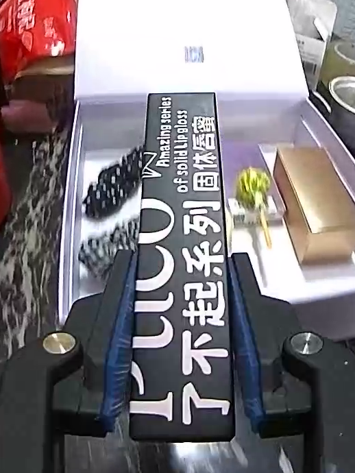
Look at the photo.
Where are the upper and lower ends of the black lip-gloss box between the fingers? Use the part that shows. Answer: column 186, row 92 and column 180, row 441
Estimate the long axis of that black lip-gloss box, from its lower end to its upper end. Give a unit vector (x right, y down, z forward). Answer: (0.02, -0.88, 0.48)
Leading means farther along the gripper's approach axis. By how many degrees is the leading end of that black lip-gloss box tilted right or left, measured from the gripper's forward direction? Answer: 2 deg right
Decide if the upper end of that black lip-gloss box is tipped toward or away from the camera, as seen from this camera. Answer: Away from the camera
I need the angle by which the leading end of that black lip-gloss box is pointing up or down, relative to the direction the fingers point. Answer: 35 deg up
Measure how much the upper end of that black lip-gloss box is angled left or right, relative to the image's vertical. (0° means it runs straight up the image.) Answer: 1 deg right
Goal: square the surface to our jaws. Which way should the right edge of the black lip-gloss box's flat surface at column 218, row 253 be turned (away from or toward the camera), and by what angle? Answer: Turn it 1 deg away from the camera
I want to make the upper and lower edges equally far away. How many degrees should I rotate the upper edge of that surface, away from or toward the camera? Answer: Turn it 26 deg toward the camera
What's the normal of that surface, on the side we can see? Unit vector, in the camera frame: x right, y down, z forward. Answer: (-0.01, -0.48, -0.88)
